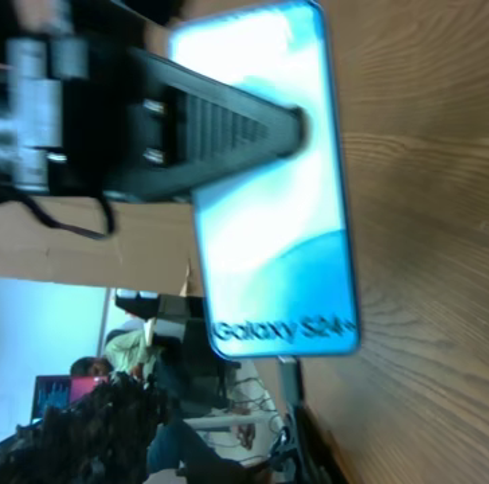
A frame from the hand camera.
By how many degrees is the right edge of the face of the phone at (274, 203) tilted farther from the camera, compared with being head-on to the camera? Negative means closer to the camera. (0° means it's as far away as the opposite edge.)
-24
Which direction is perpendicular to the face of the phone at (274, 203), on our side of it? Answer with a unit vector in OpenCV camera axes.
(-0.47, 0.09, -0.88)
